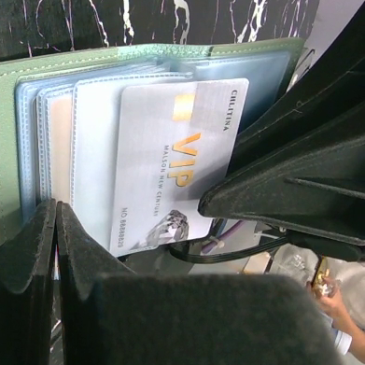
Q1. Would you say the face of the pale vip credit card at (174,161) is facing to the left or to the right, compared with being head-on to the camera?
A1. Right.

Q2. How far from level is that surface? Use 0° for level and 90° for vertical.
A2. 32 degrees.

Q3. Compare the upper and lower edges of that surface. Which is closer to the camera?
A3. Upper.

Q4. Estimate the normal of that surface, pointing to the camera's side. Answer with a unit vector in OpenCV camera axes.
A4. (0.52, 0.52, -0.67)

